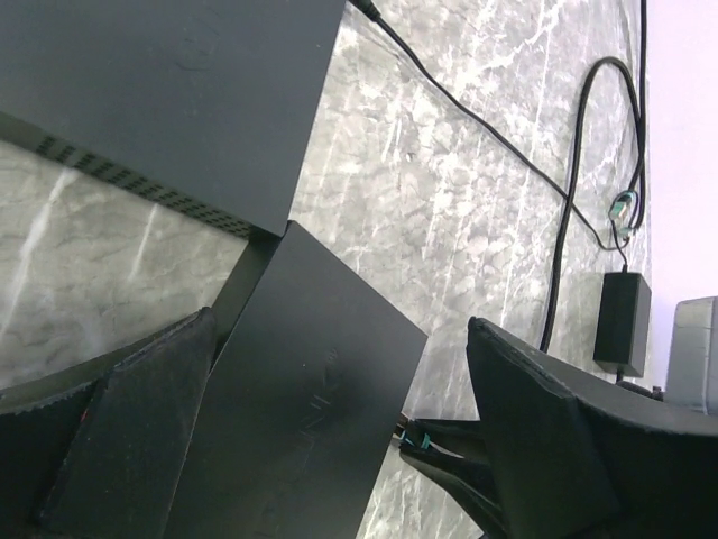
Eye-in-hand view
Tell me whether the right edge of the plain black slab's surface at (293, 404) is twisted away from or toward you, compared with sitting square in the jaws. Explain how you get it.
Normal (right, down, forward): x=0.70, y=0.00, z=-0.71
Line between the fingertips: x=1.00, y=0.01, z=0.00
Result: Away from me
